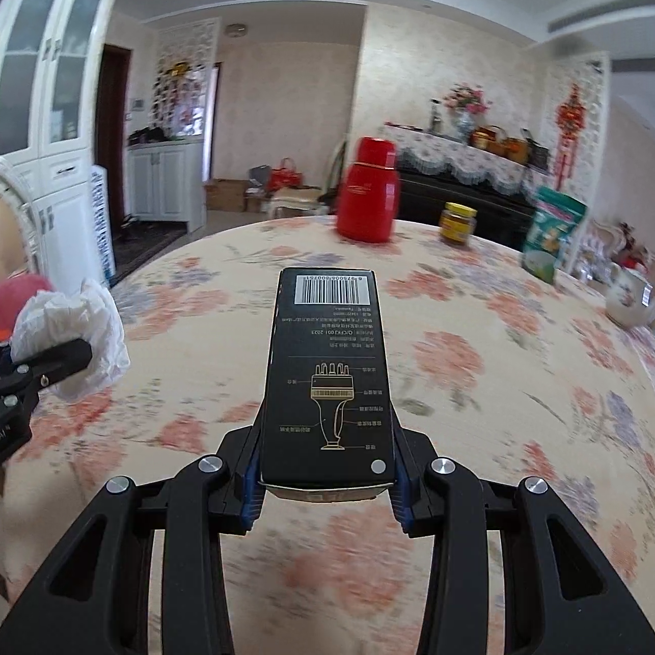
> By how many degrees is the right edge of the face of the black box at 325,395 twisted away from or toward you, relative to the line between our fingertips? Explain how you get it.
Normal (right, down, forward): (0.01, -0.59, -0.80)
Line between the fingertips: (1.00, 0.00, 0.00)
Result: 0 degrees.
